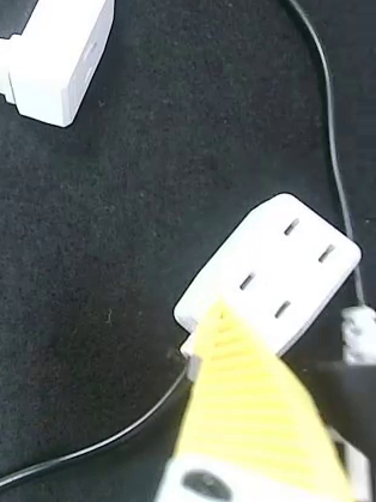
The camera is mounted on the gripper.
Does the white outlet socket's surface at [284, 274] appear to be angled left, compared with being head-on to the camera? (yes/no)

no

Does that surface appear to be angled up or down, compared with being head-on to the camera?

up

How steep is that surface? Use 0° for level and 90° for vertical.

2°

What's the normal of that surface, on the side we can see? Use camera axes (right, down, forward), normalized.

x=0.27, y=-0.24, z=-0.93

